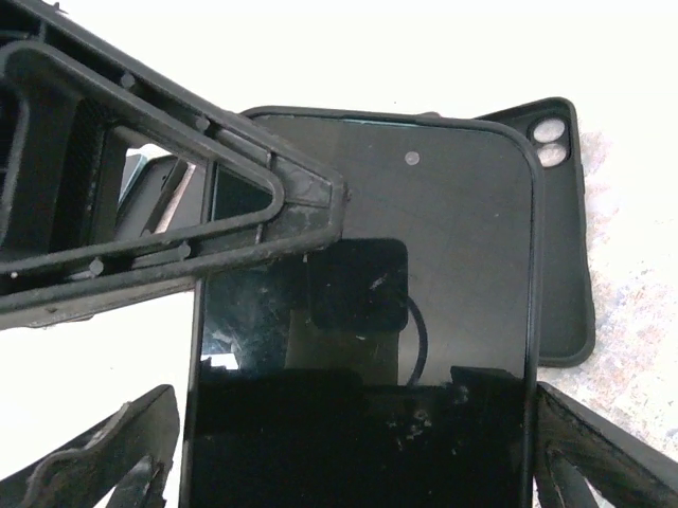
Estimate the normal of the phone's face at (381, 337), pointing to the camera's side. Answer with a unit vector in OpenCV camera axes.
[-0.03, -0.11, -0.99]

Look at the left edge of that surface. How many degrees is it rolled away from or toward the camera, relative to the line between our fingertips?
0°

